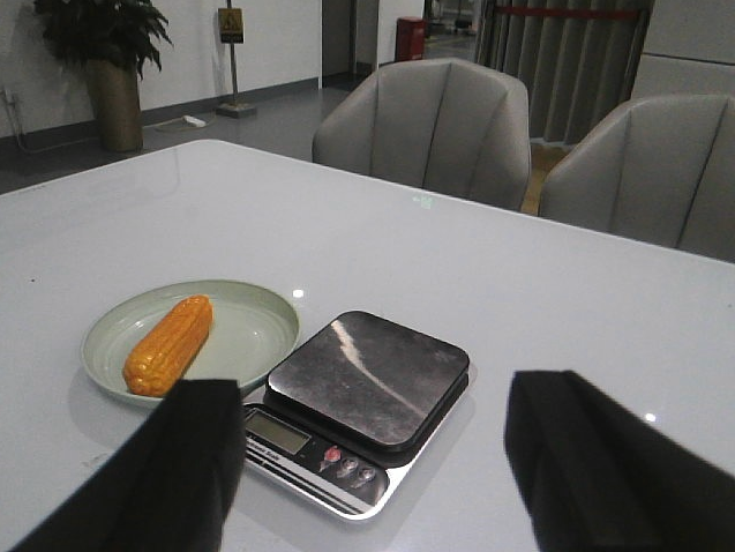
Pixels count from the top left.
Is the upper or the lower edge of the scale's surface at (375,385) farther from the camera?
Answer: the upper edge
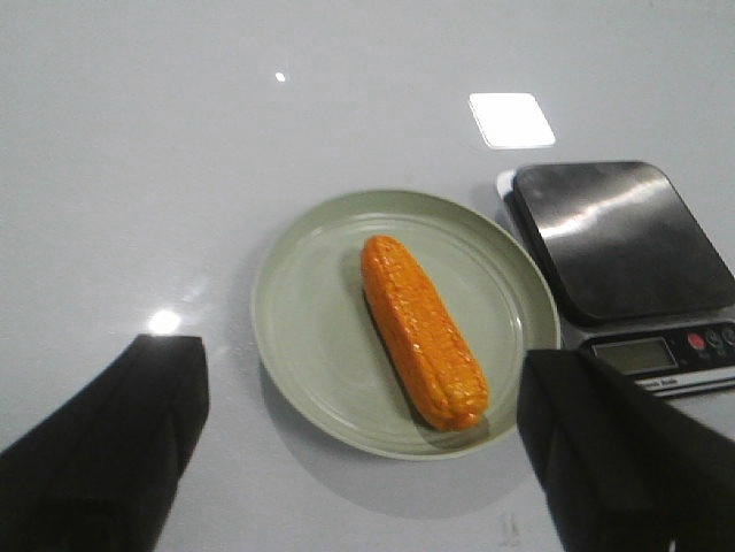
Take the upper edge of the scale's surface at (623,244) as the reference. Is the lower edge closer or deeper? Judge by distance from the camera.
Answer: closer
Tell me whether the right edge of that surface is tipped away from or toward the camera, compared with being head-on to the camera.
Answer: away
